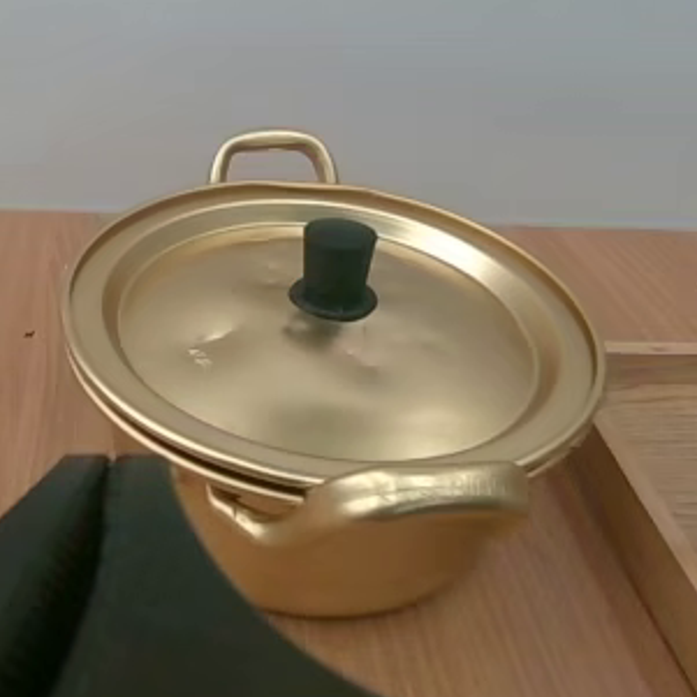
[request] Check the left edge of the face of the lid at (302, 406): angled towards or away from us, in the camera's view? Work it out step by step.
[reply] Normal (right, down, forward): (0.13, -0.81, -0.57)
Result: Towards us.
